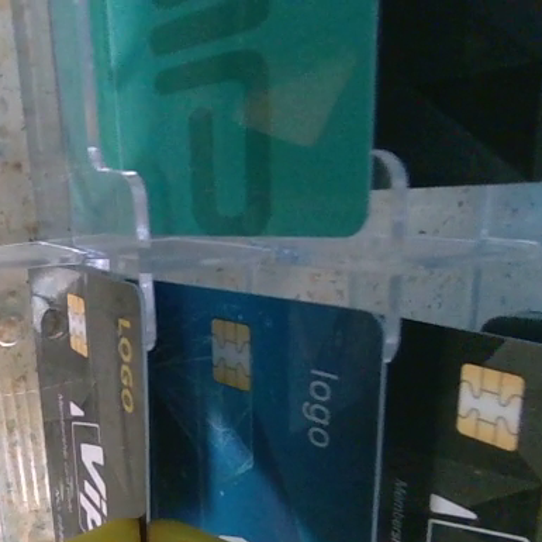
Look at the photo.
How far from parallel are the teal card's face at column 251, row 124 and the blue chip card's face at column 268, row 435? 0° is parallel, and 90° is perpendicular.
2 degrees

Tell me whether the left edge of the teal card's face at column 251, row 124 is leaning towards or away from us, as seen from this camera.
away

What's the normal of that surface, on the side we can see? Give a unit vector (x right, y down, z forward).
[-0.52, 0.13, -0.84]

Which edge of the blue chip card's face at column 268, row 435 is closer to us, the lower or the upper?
upper

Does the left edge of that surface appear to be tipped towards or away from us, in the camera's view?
away

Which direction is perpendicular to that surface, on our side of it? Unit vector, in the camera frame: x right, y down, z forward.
[-0.56, 0.12, -0.82]

